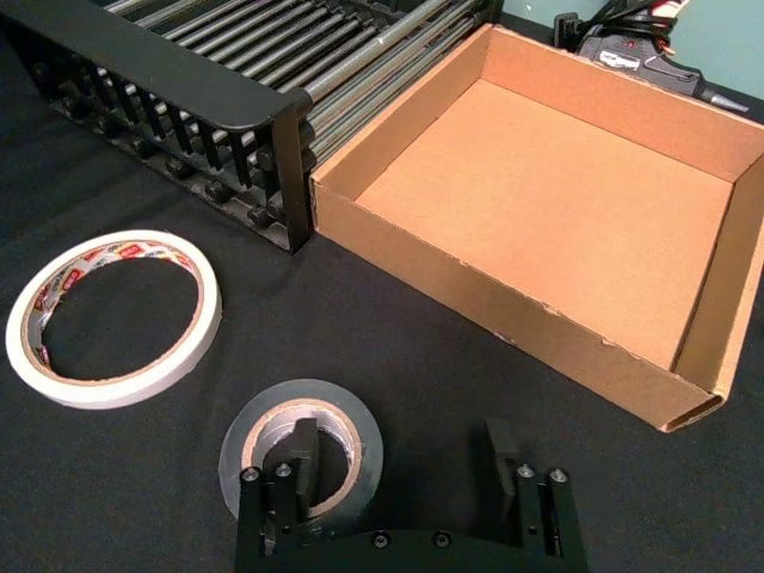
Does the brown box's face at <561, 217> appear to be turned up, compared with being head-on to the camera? yes
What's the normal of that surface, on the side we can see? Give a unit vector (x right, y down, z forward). (0.05, -0.57, -0.82)
